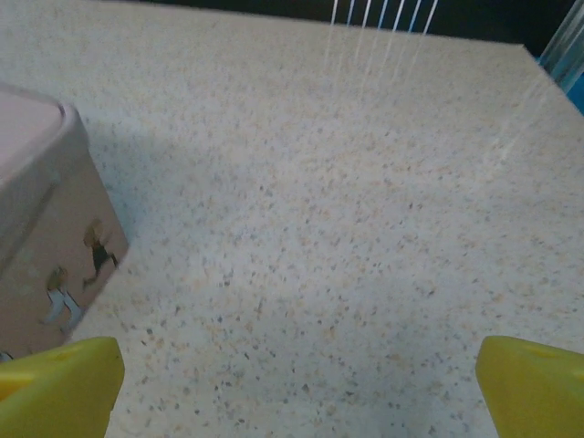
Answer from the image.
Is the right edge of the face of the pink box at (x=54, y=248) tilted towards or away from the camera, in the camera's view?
Away.
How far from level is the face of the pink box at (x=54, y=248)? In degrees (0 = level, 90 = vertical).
89°.
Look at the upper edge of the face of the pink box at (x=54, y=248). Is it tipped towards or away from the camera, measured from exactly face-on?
Towards.
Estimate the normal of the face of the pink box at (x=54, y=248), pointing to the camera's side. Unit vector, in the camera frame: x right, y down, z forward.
(0.96, 0.25, -0.08)
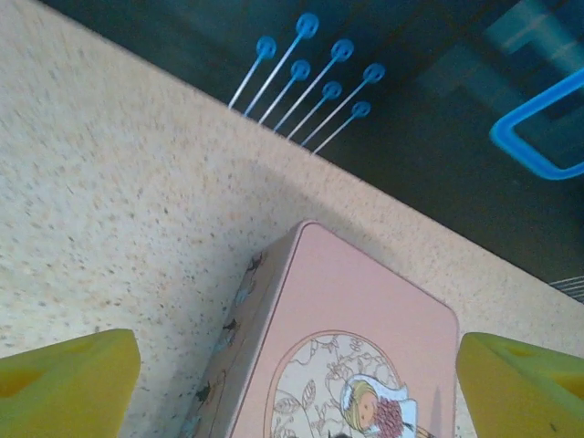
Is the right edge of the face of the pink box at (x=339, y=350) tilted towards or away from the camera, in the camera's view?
Away.
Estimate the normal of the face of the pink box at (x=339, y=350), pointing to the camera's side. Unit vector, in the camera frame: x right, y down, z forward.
(0.51, -0.35, -0.78)
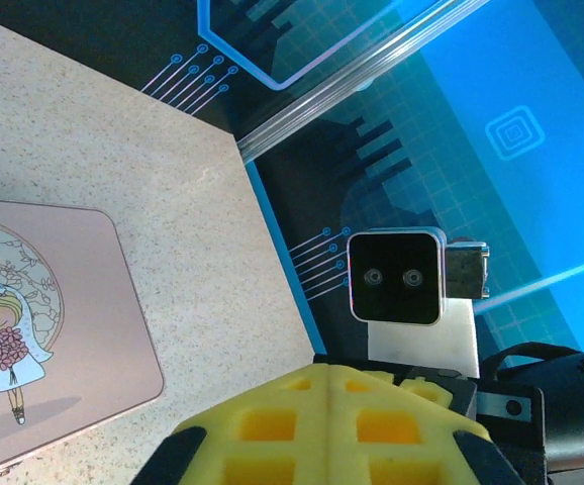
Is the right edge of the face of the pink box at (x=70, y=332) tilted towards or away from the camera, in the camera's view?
Away.
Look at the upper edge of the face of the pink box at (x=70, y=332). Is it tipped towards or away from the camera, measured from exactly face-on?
Away.
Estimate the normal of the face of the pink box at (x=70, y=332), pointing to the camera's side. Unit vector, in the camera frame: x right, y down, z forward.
(0.79, -0.43, -0.44)
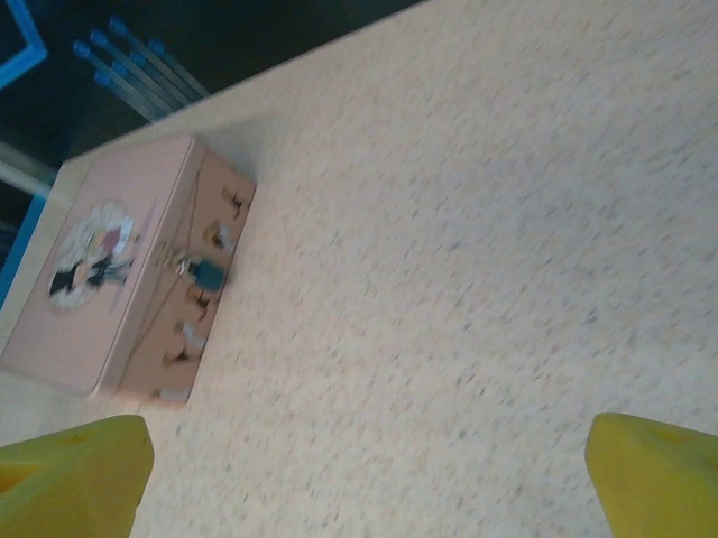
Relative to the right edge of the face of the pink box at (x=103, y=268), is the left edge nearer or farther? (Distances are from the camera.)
Farther.
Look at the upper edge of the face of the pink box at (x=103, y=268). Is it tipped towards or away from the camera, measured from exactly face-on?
Away.
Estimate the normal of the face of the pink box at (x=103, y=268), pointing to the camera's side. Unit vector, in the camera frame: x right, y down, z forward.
(-0.49, -0.38, -0.79)
